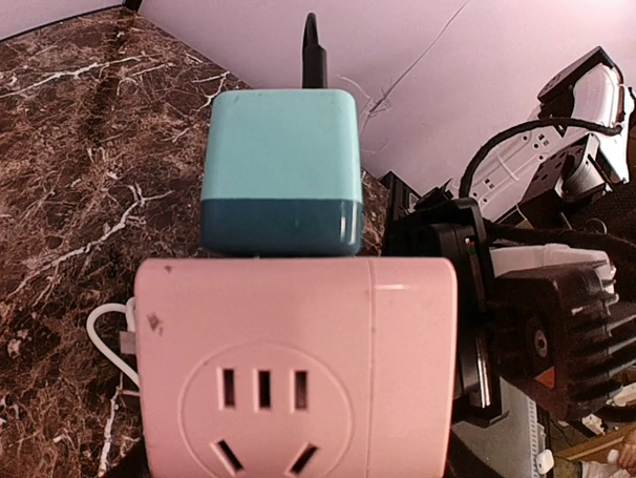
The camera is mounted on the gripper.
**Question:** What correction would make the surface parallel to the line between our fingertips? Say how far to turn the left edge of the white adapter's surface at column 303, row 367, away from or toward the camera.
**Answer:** Turn it 1 deg toward the camera

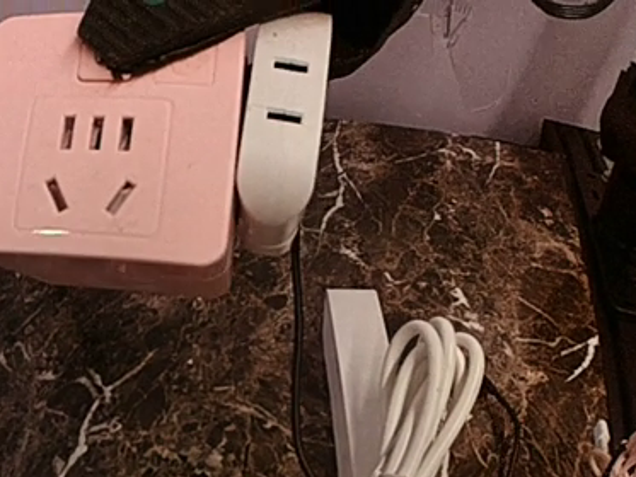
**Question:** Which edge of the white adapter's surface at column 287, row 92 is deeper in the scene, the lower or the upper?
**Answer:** Upper

